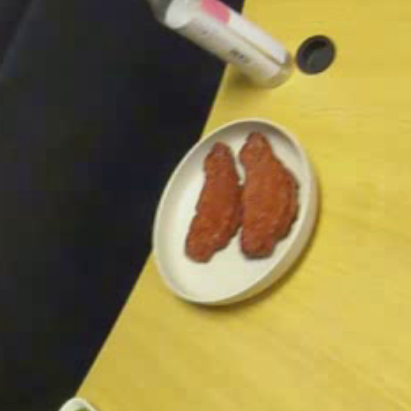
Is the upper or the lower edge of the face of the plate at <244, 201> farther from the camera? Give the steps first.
Normal (right, down, forward): x=-0.67, y=-0.33, z=-0.66
Result: upper
